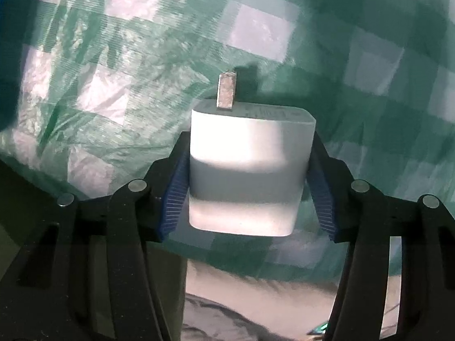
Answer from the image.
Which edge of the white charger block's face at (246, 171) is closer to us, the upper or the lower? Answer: the upper edge
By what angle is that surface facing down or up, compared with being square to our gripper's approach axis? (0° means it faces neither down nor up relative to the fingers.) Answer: up by 12°
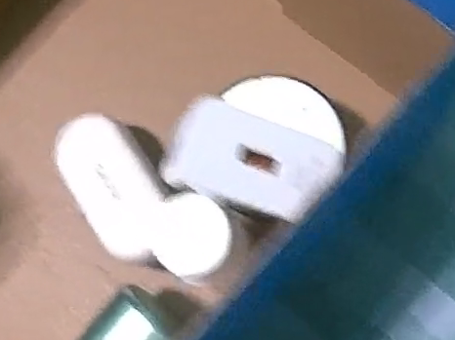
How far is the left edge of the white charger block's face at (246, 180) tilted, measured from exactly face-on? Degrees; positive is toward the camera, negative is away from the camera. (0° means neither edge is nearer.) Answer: 12
